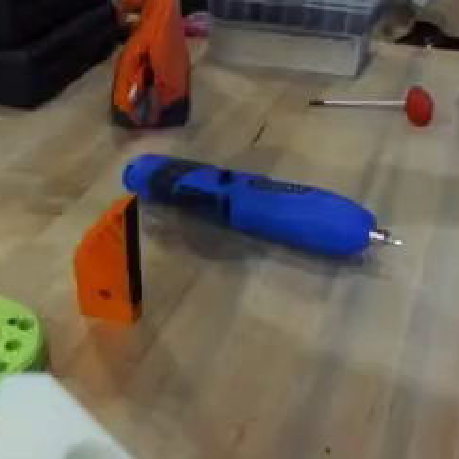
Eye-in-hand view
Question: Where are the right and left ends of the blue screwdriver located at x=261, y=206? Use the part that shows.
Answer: x=401, y=246 and x=125, y=167

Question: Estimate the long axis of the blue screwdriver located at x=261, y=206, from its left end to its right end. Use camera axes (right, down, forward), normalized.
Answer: x=0.87, y=0.27, z=-0.40

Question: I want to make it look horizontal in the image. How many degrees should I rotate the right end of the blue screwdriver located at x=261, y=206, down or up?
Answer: Turn it up by 16°

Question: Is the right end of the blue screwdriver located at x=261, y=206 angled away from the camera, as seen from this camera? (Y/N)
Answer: N

